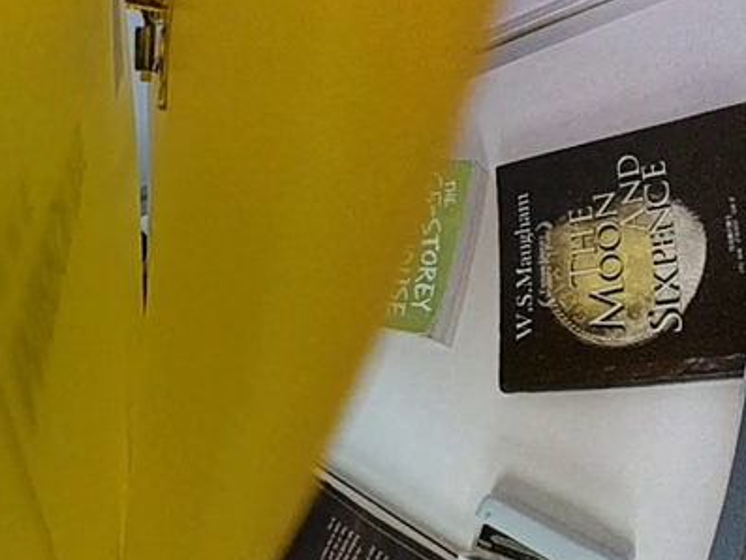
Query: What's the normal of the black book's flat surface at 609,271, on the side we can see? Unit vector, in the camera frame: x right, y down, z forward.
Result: (-0.59, -0.23, -0.77)
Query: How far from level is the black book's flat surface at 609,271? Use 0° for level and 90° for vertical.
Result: 2°
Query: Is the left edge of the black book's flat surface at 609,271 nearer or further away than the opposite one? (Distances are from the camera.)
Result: further away
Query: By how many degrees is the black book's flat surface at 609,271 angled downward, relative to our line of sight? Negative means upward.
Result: -14
